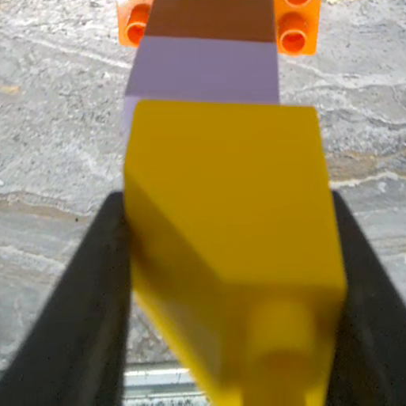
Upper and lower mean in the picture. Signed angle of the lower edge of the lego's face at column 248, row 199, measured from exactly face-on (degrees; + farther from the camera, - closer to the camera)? -28
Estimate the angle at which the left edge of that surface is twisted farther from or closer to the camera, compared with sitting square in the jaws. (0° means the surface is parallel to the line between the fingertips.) 1° farther
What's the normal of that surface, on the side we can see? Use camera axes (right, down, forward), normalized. (-0.04, -0.46, -0.88)
